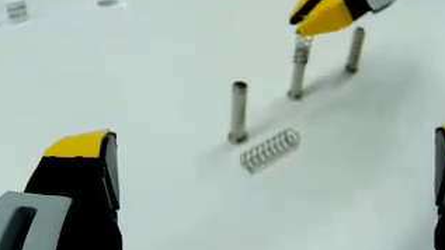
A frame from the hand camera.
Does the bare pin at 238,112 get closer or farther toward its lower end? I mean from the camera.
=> Farther
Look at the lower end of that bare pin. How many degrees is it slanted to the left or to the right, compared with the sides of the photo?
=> To the left by 2°
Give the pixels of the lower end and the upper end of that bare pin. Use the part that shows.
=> 237,144 and 239,80
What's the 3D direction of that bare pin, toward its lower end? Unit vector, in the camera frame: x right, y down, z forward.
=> (0.00, 0.71, 0.70)
